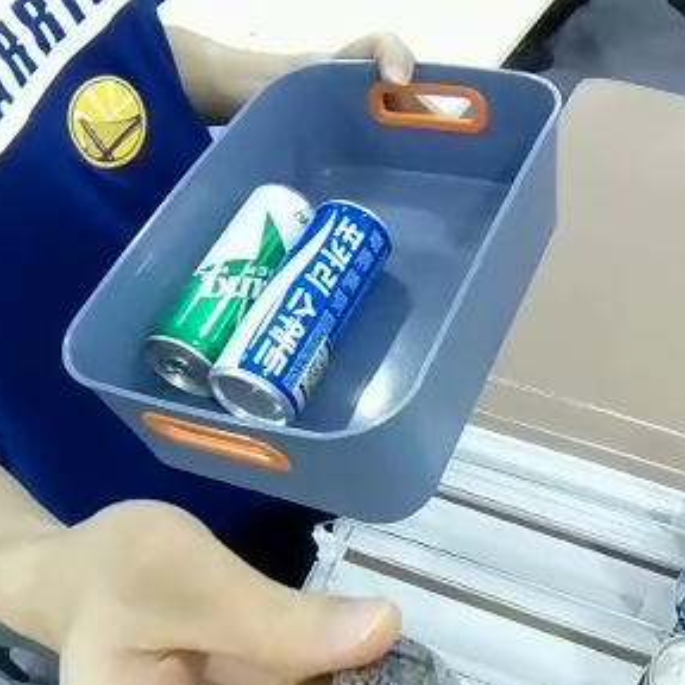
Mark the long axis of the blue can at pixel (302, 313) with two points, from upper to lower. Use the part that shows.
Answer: (372, 212) and (234, 415)
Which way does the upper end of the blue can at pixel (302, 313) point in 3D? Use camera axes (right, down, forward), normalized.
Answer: x=0.47, y=-0.74, z=0.49
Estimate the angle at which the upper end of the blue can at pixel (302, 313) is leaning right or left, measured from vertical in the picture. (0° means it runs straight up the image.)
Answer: 34 degrees right.
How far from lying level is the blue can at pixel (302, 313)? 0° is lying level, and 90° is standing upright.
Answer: 1 degree.
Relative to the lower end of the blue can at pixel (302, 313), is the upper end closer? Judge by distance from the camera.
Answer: No.
